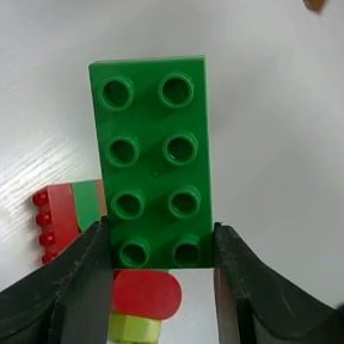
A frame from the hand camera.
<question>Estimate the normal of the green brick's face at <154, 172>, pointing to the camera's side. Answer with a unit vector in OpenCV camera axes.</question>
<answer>[-0.06, 0.30, -0.95]</answer>
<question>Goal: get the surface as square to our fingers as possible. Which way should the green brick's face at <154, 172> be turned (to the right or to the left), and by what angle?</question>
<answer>Turn it right by 2 degrees</answer>
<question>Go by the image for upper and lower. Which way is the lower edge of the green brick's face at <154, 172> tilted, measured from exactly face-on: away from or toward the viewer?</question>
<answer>Away</answer>
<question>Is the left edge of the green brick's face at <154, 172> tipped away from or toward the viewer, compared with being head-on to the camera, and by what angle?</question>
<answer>Away by 5 degrees</answer>
